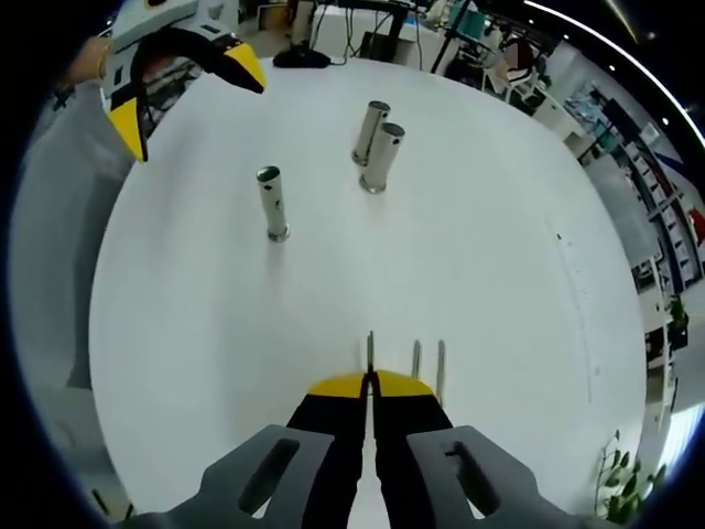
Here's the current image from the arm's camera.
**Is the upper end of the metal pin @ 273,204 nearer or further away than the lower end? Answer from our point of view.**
Nearer.

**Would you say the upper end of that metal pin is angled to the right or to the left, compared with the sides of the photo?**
To the left.

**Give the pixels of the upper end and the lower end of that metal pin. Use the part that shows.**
267,166 and 281,241

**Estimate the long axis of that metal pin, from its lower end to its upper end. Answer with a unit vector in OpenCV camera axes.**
(0.15, -0.41, -0.90)

